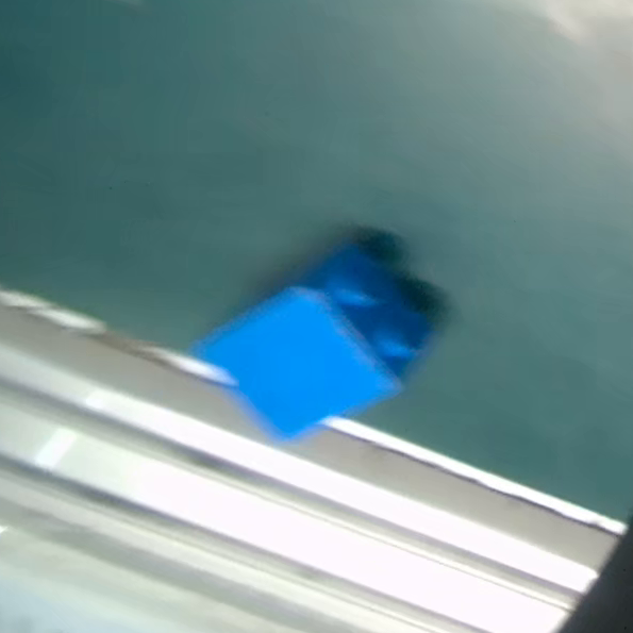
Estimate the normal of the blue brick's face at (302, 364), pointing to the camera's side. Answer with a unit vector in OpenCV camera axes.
[-0.56, 0.56, -0.61]
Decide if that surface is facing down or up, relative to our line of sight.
down
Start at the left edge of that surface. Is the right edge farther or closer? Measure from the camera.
closer
